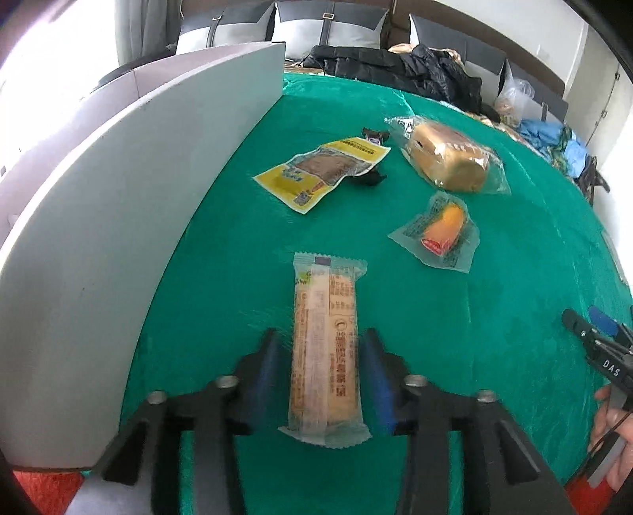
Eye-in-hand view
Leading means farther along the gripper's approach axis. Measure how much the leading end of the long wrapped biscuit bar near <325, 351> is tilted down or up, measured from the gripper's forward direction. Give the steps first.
Ends: upper <323, 253>; lower <326, 448>
Axis, lower to upper (right, down, forward): [0.00, -0.83, 0.56]
Fingers: [0.00, -0.21, 0.98]
Result: Up by 44 degrees

